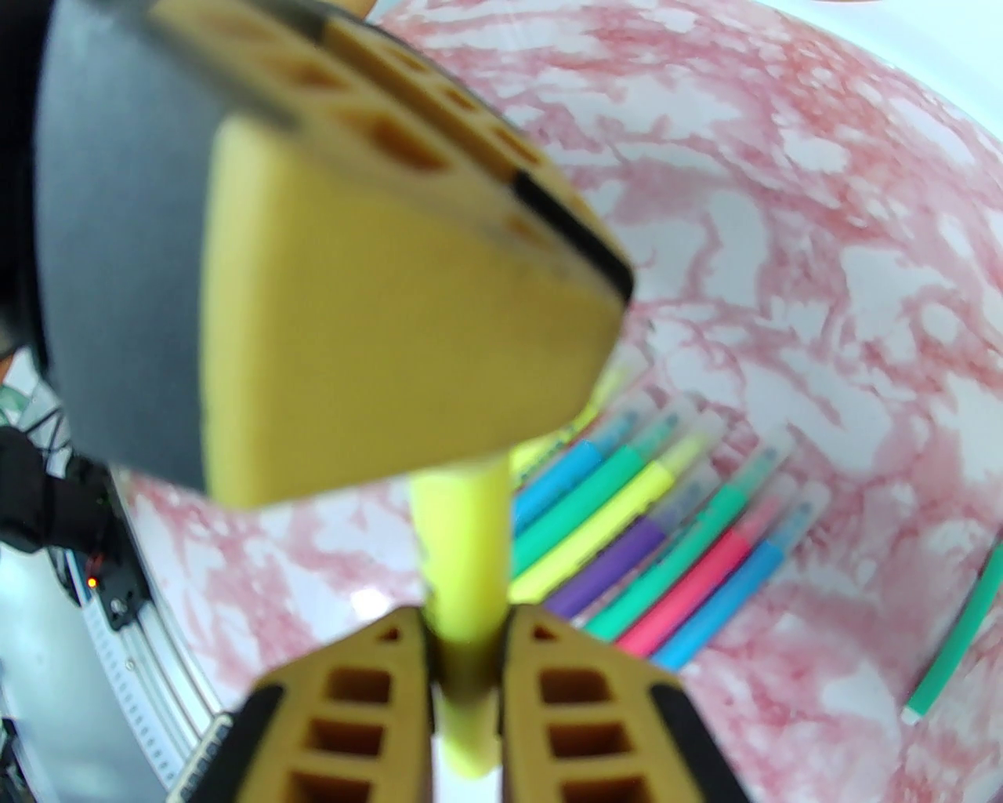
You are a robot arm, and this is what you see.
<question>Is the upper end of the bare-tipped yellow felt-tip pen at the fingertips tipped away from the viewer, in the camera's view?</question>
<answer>no</answer>
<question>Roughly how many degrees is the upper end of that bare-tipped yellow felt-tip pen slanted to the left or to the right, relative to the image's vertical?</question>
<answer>to the left by 3 degrees</answer>
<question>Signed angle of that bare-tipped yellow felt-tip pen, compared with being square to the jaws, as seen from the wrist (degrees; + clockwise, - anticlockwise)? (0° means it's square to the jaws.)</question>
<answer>-1</answer>
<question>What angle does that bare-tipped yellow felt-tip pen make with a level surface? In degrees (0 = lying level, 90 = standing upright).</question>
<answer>35 degrees</answer>
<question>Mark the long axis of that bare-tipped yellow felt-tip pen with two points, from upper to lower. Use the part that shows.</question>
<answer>(458, 456) and (475, 777)</answer>
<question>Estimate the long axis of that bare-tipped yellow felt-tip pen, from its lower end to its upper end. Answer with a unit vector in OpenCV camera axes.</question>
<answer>[-0.02, -0.96, -0.29]</answer>
